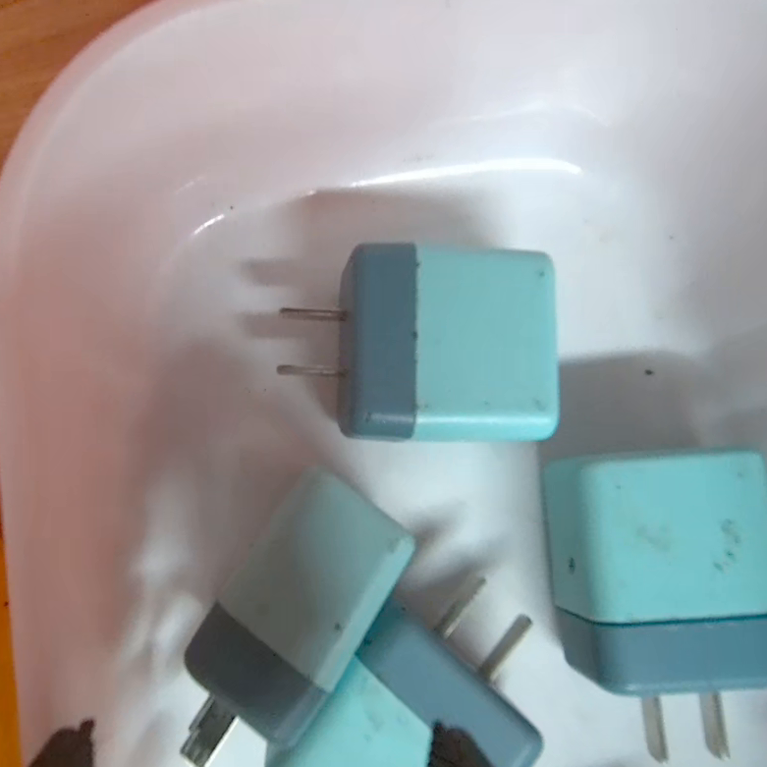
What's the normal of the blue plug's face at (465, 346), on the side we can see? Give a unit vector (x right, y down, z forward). x=0.19, y=-0.14, z=-0.97
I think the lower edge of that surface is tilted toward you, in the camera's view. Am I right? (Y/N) Y
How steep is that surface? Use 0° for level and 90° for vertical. 2°.
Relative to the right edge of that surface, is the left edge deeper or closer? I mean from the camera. Closer.
